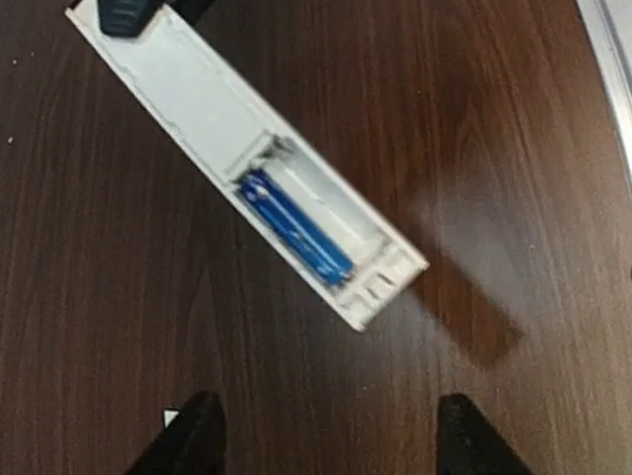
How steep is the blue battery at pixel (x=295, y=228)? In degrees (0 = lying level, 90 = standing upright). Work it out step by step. Ends: upper (x=244, y=175); lower (x=345, y=280)
Axis, lower to upper (right, down, forward): (-0.70, -0.71, 0.08)
Up: (-0.40, -0.21, -0.89)
Result: 21°
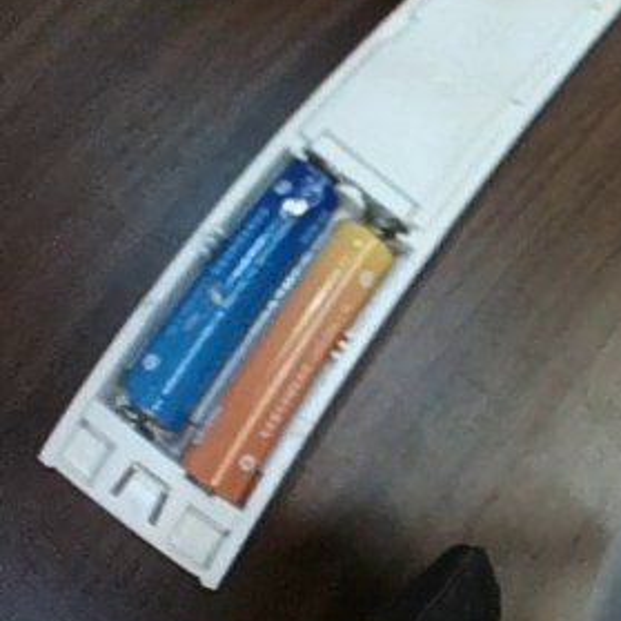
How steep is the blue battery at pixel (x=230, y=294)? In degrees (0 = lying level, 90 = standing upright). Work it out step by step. Ends: upper (x=324, y=173); lower (x=143, y=421)
Axis, lower to upper (right, down, forward): (0.59, -0.79, 0.15)
Up: (0.03, -0.18, -0.98)
Result: 0°
